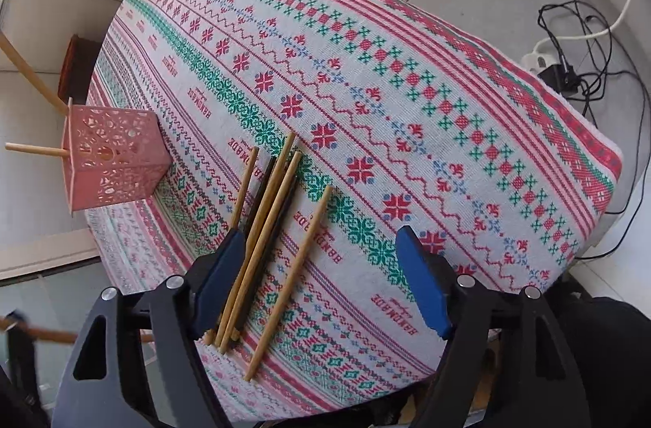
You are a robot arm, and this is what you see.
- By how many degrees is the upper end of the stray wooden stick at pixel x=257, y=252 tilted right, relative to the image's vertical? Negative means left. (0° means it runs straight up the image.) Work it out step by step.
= Ends: upper x=299, y=151; lower x=220, y=353
Result: 21
